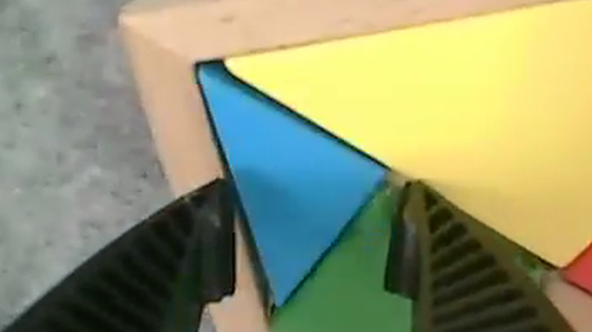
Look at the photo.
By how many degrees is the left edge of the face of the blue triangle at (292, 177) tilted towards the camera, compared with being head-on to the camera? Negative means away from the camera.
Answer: -1
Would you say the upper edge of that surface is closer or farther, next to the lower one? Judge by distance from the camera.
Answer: closer
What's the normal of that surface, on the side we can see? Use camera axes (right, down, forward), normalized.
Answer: (-0.01, 0.54, -0.84)
